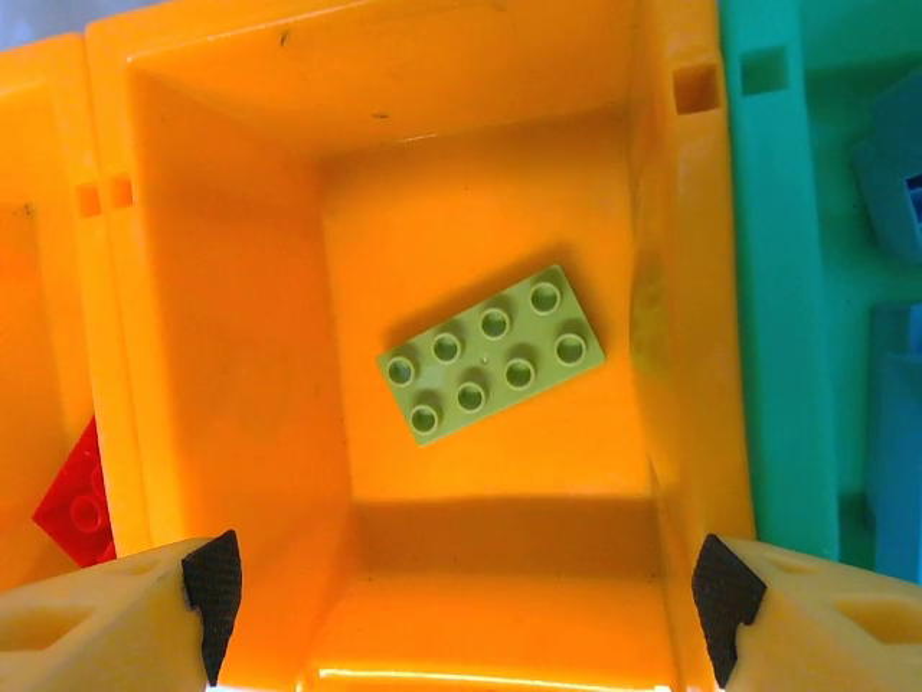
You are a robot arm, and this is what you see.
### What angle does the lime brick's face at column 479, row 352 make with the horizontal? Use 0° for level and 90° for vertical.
2°

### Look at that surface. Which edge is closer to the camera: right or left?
the right edge

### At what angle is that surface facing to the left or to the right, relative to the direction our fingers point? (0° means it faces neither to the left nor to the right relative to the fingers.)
to the left by 13°

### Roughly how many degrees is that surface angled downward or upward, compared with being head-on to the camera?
downward by 5°

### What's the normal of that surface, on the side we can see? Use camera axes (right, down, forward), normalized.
[-0.20, 0.07, -0.98]

